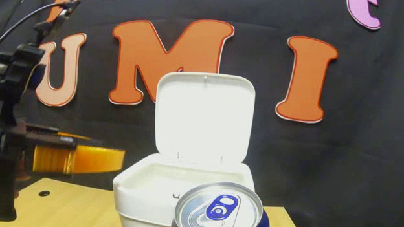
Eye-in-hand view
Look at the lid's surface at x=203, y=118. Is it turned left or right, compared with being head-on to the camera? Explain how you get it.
Normal (right, down, forward): (-0.20, 0.09, -0.98)
Result: Left.

